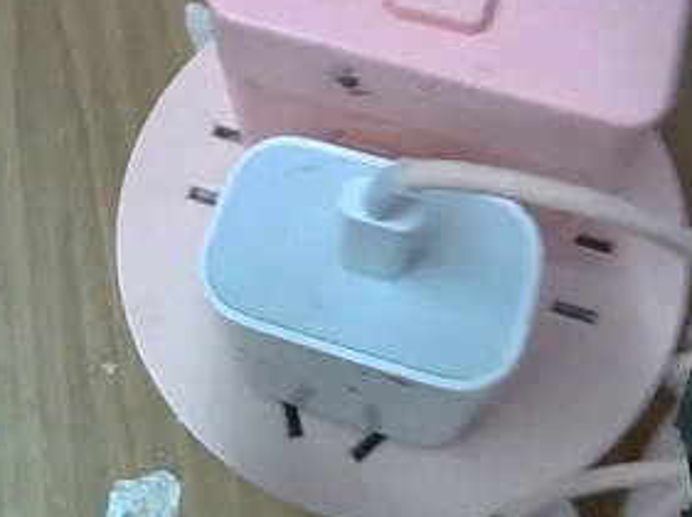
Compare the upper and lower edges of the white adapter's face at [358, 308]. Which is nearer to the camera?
lower
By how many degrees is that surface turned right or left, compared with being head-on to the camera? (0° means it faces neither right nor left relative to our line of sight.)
right by 1°
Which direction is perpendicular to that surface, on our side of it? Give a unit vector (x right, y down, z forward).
(0.00, -0.28, -0.96)
